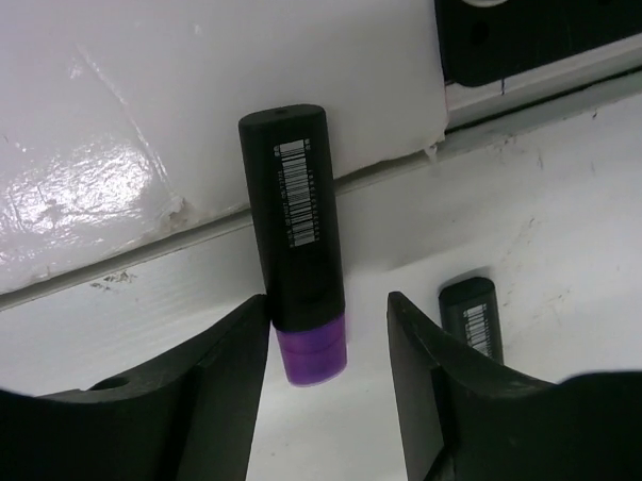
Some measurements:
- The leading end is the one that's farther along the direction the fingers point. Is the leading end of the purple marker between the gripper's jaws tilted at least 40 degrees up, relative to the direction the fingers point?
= Yes.
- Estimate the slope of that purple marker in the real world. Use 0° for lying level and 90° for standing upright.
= 9 degrees.
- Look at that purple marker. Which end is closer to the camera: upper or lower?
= Upper.
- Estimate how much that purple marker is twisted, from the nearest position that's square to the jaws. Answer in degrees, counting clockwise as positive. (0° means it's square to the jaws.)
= -3
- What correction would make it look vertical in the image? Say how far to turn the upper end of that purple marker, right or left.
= Turn it right by 7 degrees.
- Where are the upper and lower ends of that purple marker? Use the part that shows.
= x=283, y=106 and x=314, y=383
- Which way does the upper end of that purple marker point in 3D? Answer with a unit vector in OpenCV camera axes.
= x=-0.08, y=-0.91, z=-0.40
